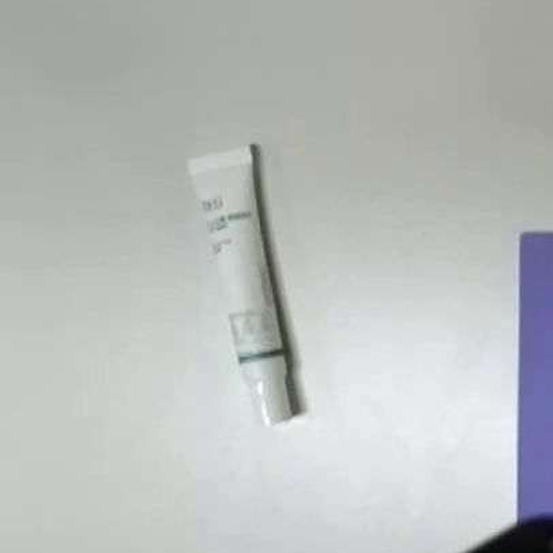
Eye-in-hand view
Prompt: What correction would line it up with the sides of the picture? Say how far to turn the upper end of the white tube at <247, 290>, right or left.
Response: Turn it right by 13 degrees.

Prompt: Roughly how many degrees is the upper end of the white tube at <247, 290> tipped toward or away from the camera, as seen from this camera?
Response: Away from the camera by 8 degrees.

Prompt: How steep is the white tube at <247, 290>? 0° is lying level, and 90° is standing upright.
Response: 5 degrees.

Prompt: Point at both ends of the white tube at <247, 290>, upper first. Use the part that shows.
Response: <216, 152> and <278, 423>

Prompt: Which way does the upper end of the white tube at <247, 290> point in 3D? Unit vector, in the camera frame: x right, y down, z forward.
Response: (-0.21, -0.97, 0.14)

